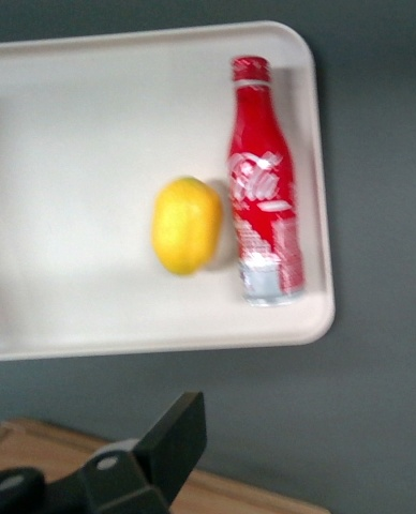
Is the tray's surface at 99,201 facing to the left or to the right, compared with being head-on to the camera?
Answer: to the left
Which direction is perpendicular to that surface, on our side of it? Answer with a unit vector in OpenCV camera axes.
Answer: (-0.33, 0.19, -0.92)
